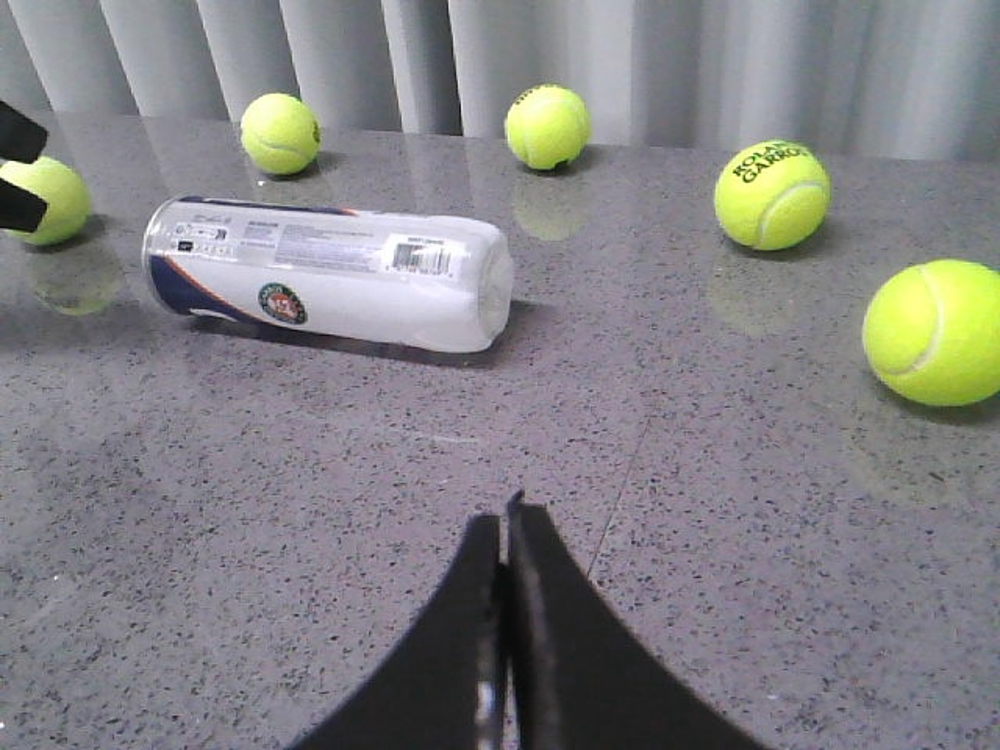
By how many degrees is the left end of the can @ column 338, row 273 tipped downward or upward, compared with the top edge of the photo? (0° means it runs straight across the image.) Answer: Upward by 7°.
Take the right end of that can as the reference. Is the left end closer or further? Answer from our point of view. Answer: Further.
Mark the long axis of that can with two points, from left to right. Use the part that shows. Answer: column 143, row 250 and column 512, row 293
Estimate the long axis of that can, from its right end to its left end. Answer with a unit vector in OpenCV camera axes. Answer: [-0.98, -0.13, 0.16]
